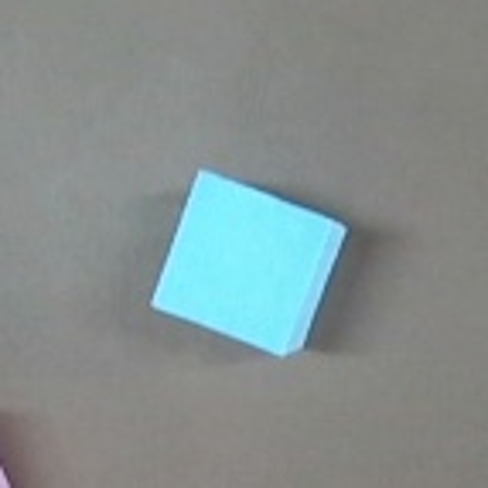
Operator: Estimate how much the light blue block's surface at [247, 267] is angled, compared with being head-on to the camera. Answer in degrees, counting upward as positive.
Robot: 1
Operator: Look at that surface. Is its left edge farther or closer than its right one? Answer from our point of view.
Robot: Farther.
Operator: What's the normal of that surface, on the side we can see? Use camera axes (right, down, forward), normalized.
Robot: [-0.16, -0.03, -0.99]
